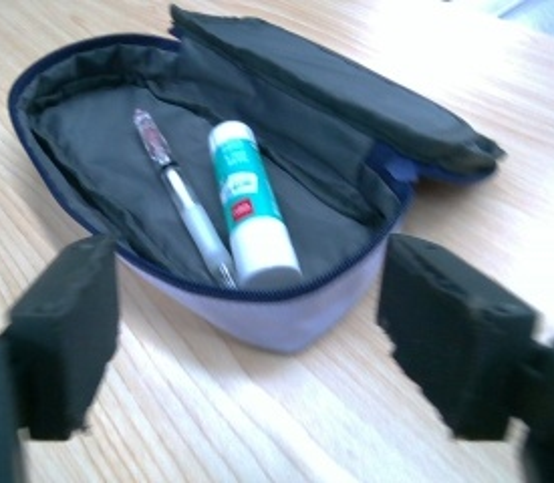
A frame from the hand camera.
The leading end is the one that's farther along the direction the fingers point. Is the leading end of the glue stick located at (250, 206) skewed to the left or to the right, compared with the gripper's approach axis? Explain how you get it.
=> Ends: upper (228, 121); lower (272, 290)
Axis, lower to upper (right, down, forward): x=-0.22, y=-0.76, z=0.61
Fingers: x=-0.14, y=-0.31, z=0.94
Result: To the left.
